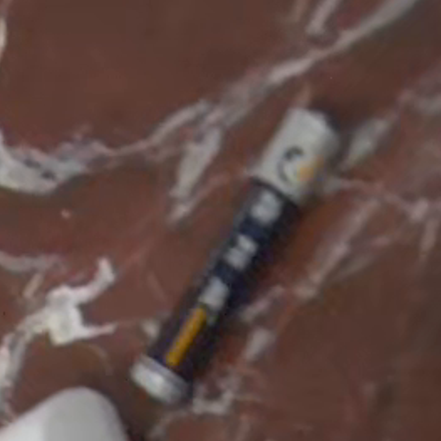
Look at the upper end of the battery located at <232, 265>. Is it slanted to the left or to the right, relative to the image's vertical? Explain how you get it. Ends: upper <324, 117>; lower <152, 395>
Result: to the right
